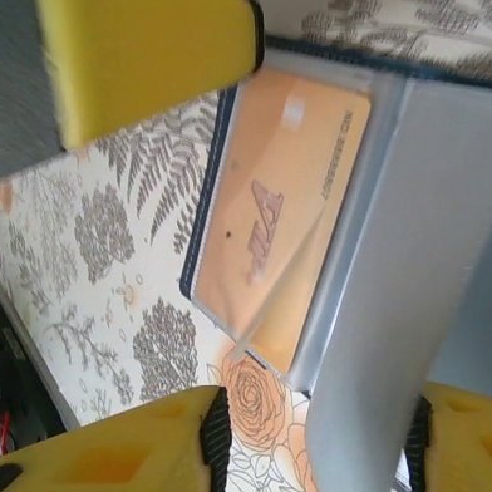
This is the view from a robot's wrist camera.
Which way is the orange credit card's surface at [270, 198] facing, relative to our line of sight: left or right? left
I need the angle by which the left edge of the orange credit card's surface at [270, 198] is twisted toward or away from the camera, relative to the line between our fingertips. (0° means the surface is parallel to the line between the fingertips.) 43 deg away
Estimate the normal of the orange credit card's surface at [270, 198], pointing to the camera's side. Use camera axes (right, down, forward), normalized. [-0.78, 0.02, -0.63]
